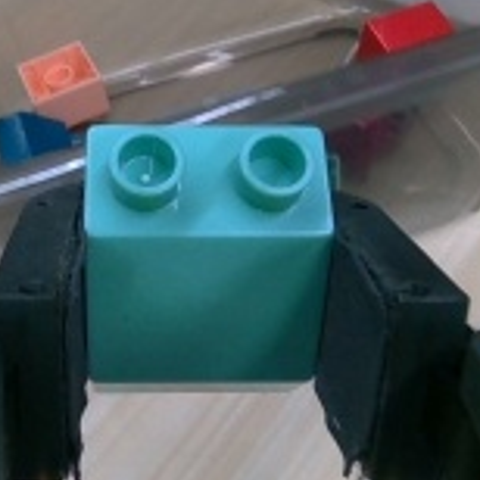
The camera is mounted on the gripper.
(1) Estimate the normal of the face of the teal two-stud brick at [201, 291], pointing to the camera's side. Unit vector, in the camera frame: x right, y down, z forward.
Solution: [0.12, 0.38, -0.92]
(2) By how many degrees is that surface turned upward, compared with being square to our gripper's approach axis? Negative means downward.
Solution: -2
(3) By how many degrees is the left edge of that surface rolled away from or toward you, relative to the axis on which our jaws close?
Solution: 1 degree away from me
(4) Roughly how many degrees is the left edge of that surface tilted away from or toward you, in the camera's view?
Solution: 4 degrees toward me
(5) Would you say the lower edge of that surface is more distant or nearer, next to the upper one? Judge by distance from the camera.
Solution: more distant
